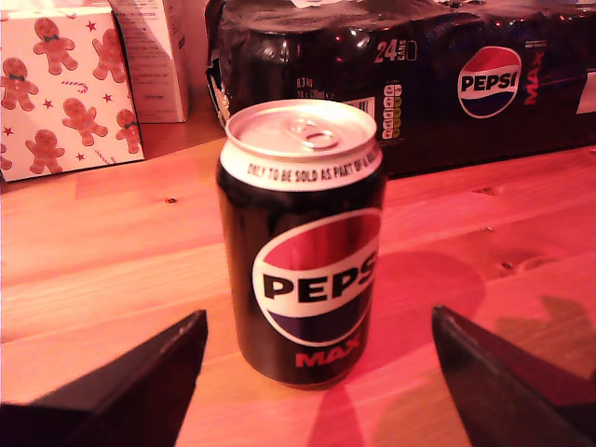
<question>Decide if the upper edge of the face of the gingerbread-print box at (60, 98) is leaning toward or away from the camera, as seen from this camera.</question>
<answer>toward the camera</answer>
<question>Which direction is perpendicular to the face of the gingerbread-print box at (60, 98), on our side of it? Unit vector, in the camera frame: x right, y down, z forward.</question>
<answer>[0.39, 0.51, -0.76]</answer>
